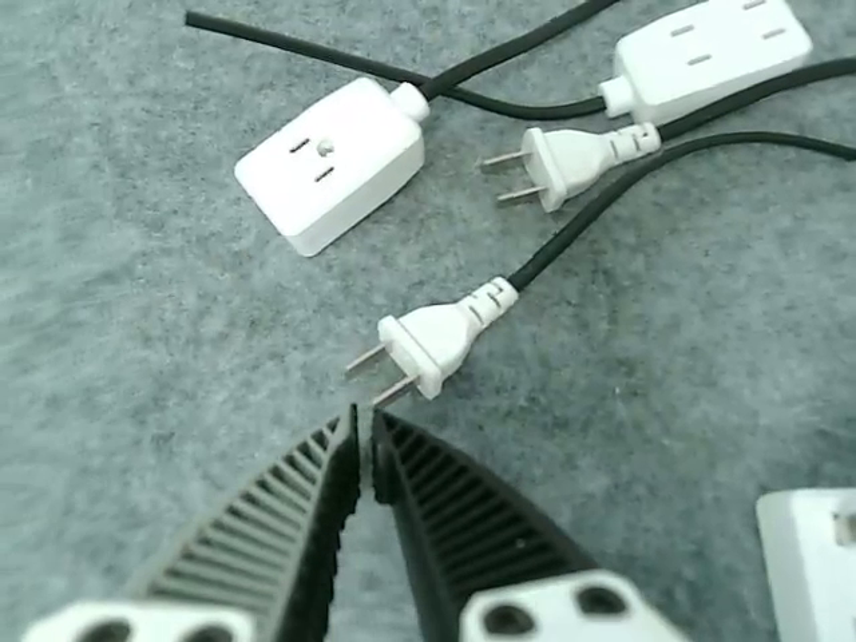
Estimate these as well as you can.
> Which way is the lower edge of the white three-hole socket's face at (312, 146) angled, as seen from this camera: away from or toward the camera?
toward the camera
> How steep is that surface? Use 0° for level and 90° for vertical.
3°
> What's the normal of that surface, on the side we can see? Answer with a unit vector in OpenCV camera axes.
(-0.02, -0.20, -0.98)
